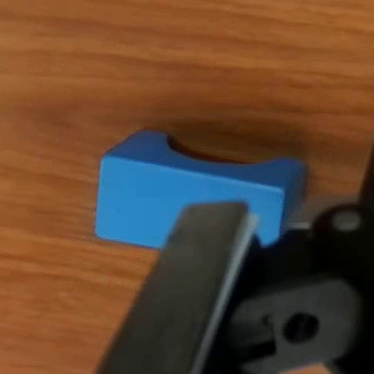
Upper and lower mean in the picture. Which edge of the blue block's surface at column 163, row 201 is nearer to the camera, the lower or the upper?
the upper edge
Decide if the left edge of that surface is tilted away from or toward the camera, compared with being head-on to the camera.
away from the camera
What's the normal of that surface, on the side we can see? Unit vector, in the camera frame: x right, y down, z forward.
[-0.36, 0.31, -0.88]
